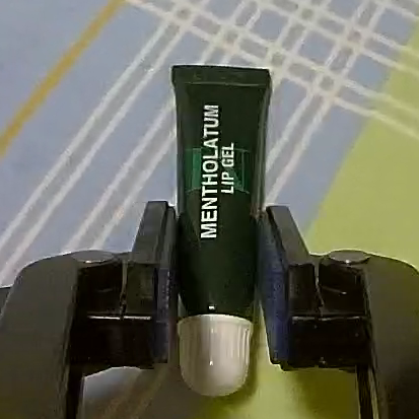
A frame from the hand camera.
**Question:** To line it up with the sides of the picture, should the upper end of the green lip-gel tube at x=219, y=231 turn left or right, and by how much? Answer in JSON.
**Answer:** {"turn": "left", "degrees": 2}

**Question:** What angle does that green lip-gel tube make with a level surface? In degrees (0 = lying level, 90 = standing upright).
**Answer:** 13 degrees

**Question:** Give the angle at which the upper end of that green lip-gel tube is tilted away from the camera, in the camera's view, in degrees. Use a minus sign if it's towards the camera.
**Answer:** 7

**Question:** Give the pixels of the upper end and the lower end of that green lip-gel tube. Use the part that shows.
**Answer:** x=225, y=66 and x=213, y=395

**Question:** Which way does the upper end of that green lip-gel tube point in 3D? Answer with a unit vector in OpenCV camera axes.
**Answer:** x=0.04, y=-0.99, z=0.14

